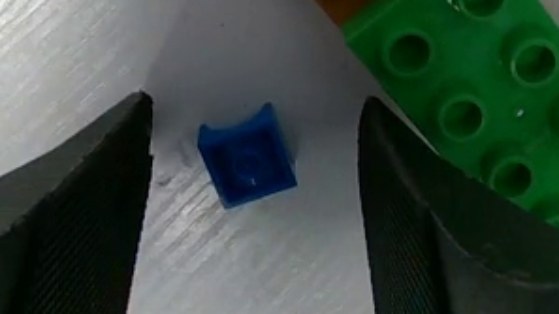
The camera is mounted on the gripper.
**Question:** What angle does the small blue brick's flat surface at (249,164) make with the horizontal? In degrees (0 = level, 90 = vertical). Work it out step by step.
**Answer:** Normal (right, down, forward): x=0.01, y=0.42, z=-0.91
Up: x=0.04, y=0.45, z=-0.89
Result: 3°

